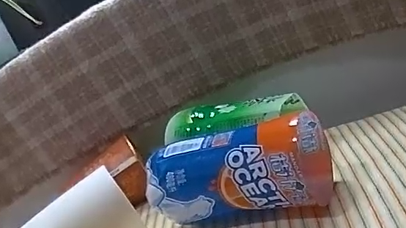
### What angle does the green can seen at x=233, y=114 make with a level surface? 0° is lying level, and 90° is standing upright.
3 deg

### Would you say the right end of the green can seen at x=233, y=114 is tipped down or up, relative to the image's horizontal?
up

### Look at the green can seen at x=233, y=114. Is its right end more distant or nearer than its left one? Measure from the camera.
nearer

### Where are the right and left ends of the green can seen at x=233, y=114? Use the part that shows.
x=305, y=102 and x=162, y=130

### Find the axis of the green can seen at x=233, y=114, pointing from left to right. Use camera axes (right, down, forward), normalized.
(0.82, -0.20, -0.54)

